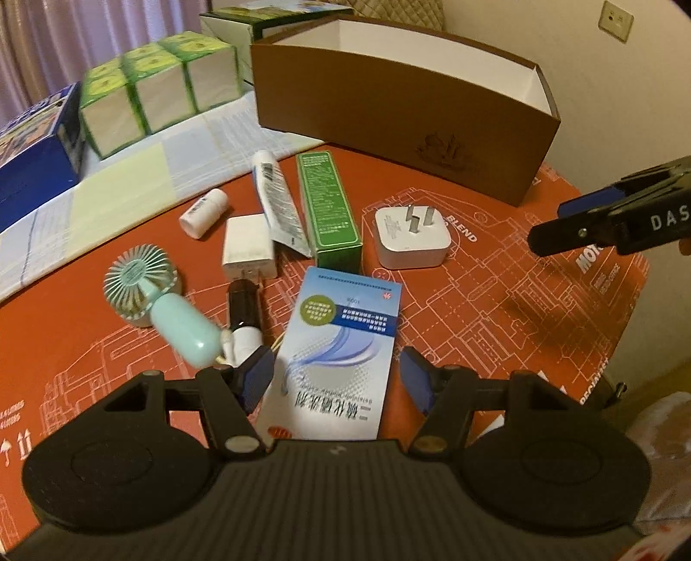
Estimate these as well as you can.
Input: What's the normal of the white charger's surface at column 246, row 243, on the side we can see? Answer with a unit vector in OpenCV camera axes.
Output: (0.01, -0.56, -0.83)
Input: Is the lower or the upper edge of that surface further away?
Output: Upper.
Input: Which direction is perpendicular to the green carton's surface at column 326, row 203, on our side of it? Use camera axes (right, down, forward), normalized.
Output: (0.05, -0.57, -0.82)
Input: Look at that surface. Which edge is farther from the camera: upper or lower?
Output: Upper.
